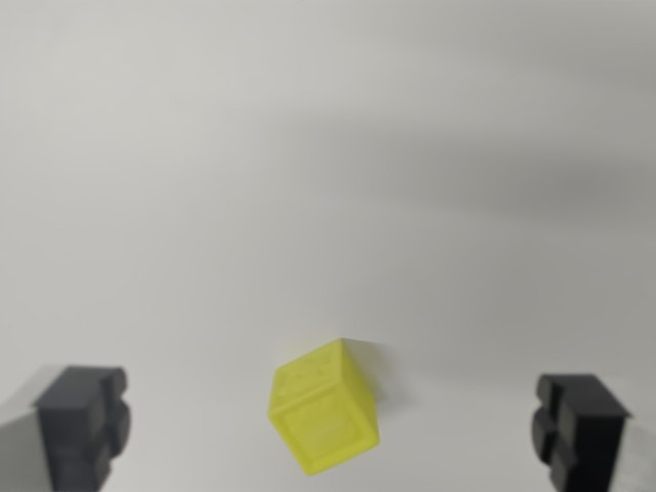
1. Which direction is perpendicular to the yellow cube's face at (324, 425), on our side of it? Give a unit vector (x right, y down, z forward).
[-0.04, 0.32, -0.95]
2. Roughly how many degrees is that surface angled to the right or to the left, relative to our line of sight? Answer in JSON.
{"direction": "left", "degrees": 3}
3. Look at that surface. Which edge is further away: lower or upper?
lower
